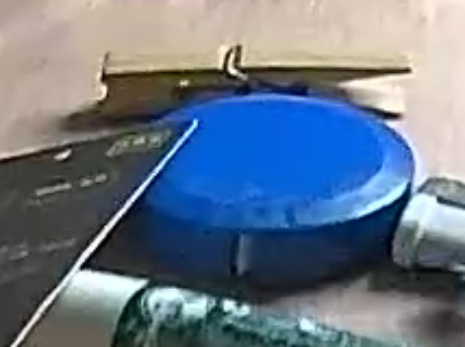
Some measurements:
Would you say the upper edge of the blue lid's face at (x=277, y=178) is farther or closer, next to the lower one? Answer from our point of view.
farther
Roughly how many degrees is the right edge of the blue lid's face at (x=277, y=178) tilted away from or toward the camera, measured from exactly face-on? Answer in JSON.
{"direction": "away", "degrees": 5}
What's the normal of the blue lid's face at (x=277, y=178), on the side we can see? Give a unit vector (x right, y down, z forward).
(0.02, -0.85, -0.52)
